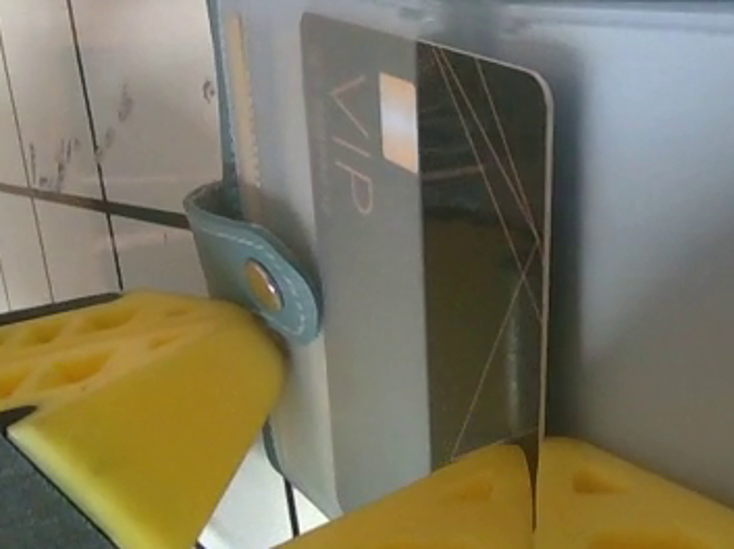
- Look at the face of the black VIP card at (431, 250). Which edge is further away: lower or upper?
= lower
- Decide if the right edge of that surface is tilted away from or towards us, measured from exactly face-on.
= towards
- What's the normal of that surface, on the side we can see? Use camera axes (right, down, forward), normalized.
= (-0.85, 0.26, -0.46)
